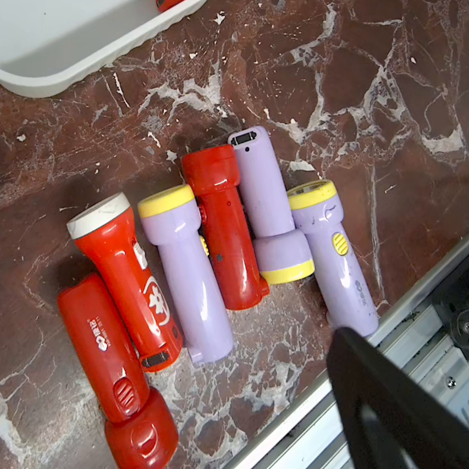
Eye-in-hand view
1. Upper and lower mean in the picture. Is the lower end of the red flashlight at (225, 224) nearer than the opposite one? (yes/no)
No.
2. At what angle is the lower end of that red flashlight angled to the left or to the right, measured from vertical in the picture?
To the right by 14°.
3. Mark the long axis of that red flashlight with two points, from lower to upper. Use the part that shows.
(246, 308) and (207, 148)
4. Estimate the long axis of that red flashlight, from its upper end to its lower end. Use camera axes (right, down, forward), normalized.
(0.22, 0.95, 0.23)
